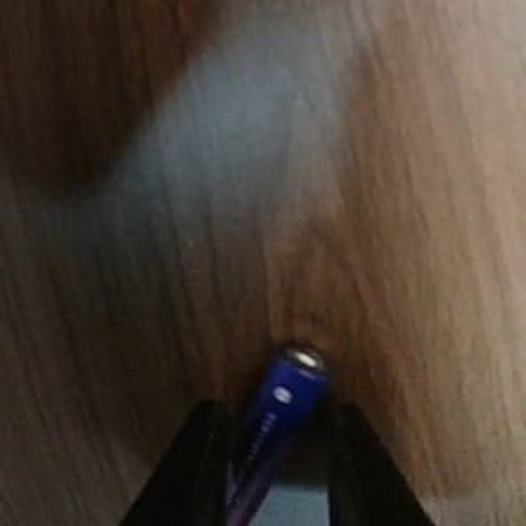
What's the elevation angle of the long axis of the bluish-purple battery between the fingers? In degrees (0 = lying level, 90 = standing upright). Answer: 1 degree
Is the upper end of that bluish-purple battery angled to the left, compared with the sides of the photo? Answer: No
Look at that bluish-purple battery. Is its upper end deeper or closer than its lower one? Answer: Closer
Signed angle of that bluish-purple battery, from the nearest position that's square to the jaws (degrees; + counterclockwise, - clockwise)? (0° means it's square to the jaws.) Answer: -20
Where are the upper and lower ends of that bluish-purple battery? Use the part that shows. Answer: (307,347) and (229,525)
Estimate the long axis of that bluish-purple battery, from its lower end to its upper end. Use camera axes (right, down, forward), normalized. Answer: [0.32, -0.90, -0.28]
